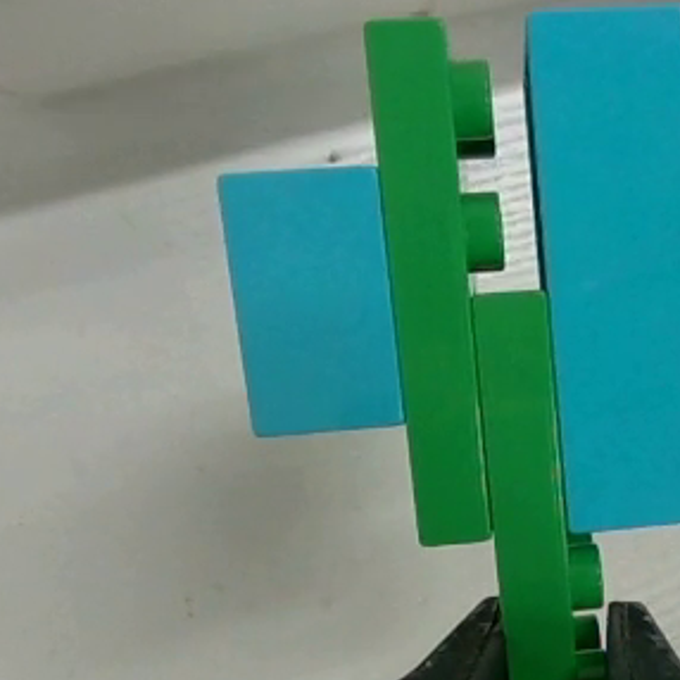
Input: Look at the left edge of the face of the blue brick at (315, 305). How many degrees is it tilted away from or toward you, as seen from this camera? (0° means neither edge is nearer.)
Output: away from me by 13°
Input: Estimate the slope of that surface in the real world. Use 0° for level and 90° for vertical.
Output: 17°
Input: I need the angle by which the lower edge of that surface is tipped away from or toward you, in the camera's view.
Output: away from me by 1°
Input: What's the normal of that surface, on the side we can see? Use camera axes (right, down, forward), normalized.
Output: x=-0.20, y=0.05, z=-0.98
